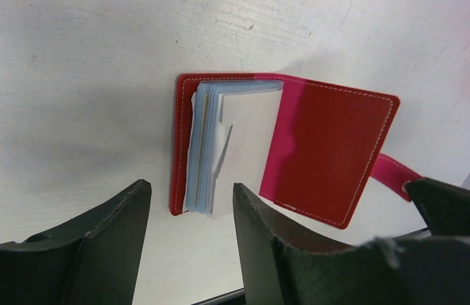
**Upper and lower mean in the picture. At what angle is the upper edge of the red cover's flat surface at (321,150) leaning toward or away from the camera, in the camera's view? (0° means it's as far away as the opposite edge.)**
14 degrees toward the camera.

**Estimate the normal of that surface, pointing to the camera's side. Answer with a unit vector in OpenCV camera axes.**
(-0.34, 0.24, -0.91)

